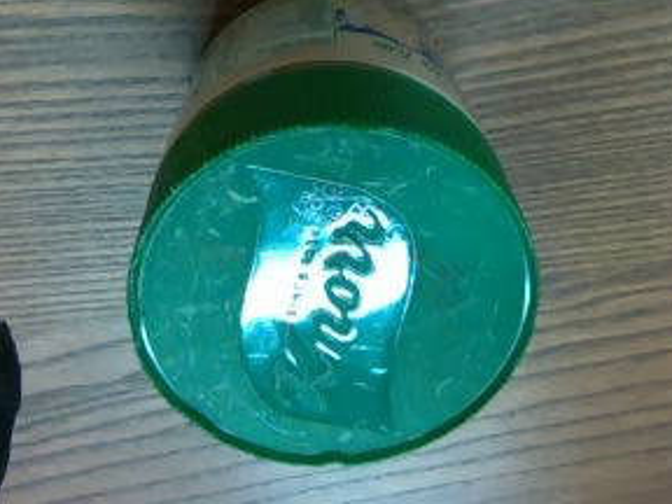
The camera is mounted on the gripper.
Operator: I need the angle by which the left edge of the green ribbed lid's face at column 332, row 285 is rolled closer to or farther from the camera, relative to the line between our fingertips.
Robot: 4° closer.
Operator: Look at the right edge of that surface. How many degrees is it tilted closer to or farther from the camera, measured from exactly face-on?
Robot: 2° farther.
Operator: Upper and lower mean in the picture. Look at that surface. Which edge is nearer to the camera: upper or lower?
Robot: Upper.
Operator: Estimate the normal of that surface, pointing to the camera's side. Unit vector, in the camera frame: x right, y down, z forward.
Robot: (0.04, 0.50, -0.86)
